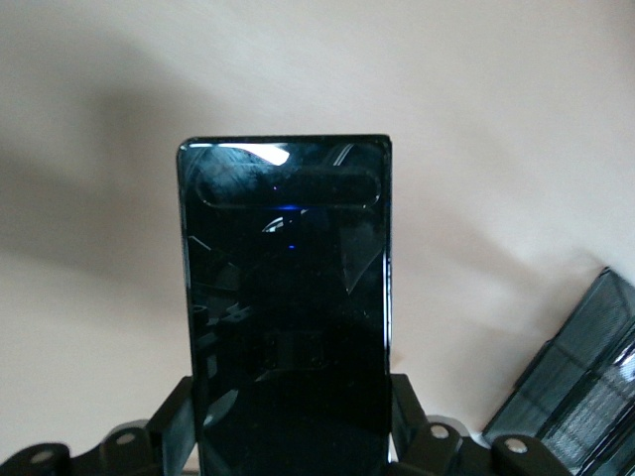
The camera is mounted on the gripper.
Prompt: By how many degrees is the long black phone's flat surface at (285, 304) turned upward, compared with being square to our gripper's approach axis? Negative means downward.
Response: -4

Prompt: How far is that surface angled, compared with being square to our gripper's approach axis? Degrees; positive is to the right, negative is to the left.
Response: 4

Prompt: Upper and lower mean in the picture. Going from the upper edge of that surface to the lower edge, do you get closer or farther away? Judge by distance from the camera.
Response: Farther away

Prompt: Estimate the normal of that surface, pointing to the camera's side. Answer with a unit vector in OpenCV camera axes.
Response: (0.06, 0.15, -0.99)

